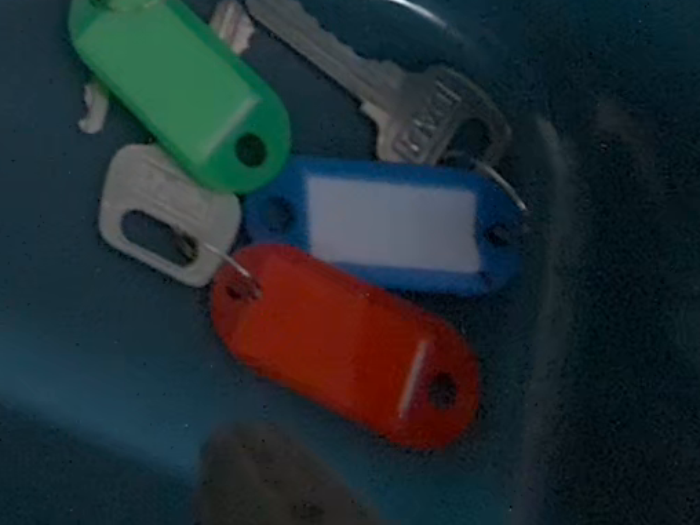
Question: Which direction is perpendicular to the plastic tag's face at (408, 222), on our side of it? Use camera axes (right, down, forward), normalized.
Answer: (0.40, -0.01, -0.92)

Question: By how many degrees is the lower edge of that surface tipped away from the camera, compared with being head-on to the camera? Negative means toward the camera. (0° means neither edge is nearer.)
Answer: -3

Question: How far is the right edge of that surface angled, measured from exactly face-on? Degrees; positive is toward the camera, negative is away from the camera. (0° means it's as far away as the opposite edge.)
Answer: -26

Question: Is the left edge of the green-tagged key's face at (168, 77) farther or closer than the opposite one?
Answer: Closer

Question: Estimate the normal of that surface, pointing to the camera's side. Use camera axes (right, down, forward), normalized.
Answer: (0.38, 0.05, -0.92)

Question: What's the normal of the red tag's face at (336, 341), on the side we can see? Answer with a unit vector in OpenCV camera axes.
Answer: (0.36, 0.07, -0.93)

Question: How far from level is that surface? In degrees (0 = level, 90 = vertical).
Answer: 7°

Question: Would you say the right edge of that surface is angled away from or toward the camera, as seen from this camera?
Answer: Away

